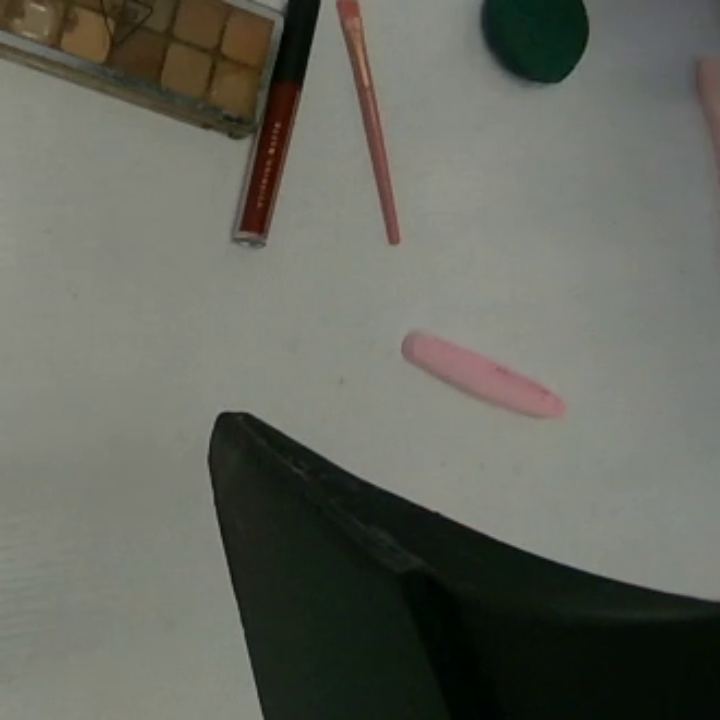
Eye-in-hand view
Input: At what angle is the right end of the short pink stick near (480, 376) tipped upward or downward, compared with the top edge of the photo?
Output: 25 degrees down
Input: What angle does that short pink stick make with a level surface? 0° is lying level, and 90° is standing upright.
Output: 1 degree
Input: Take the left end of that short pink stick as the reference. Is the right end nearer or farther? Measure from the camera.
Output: farther
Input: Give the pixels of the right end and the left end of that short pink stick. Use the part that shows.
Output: (563, 414) and (403, 341)
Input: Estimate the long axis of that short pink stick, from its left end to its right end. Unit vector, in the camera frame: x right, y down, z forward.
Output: [0.78, 0.37, 0.50]
